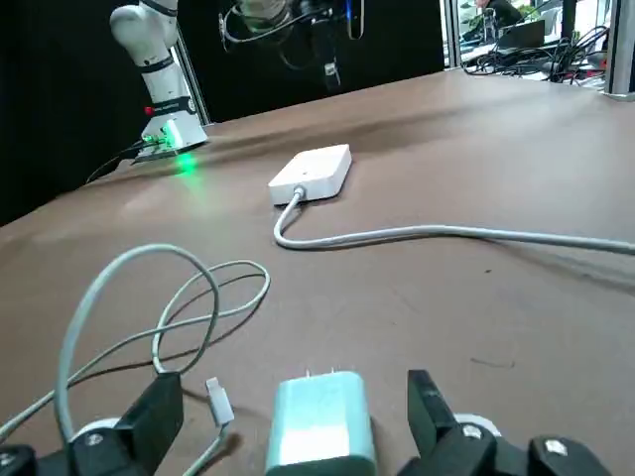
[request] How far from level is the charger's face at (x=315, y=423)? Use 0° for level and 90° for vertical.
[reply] 2 degrees.
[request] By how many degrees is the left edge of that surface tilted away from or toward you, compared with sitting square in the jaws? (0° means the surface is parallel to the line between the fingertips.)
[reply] Away from me by 11 degrees.
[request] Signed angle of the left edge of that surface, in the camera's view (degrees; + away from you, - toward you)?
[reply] 14
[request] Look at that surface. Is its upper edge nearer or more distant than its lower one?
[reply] More distant.
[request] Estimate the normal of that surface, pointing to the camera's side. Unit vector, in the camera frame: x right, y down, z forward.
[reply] [-0.20, -0.88, -0.44]
